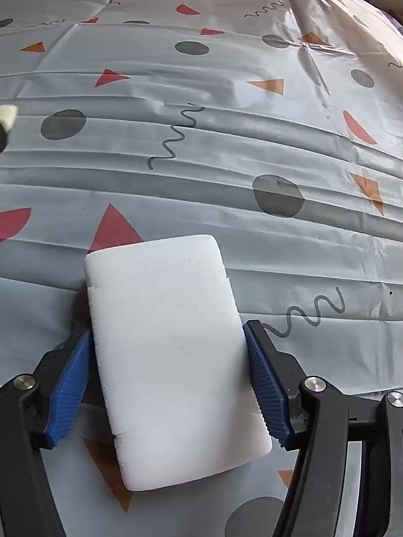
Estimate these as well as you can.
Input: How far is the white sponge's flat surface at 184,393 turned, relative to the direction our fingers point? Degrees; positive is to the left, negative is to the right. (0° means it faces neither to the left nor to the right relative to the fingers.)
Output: -6
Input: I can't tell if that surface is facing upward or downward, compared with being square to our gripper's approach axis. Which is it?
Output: upward
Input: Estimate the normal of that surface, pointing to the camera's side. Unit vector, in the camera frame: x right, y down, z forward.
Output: x=0.19, y=-0.31, z=-0.93
